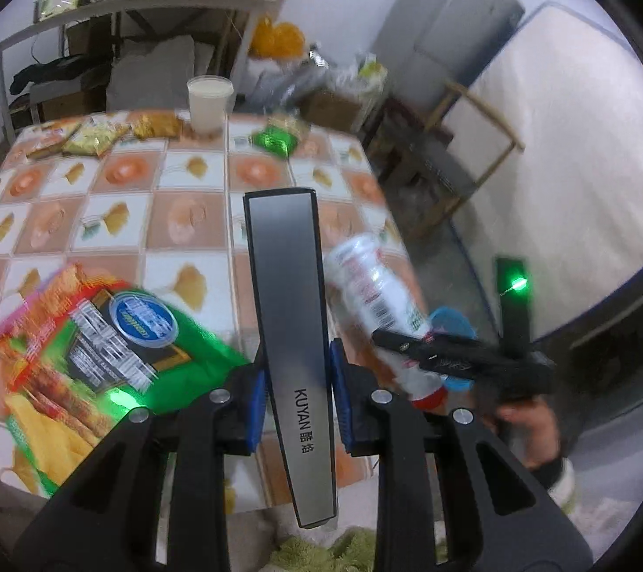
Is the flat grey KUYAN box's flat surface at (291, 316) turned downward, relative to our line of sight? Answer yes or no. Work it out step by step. Normal (right, down, forward): x=0.24, y=0.25, z=-0.94
Result: yes
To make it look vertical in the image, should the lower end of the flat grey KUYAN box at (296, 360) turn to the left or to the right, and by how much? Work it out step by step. Ends: lower (320, 526); upper (277, 189)
Result: turn it left by 7°
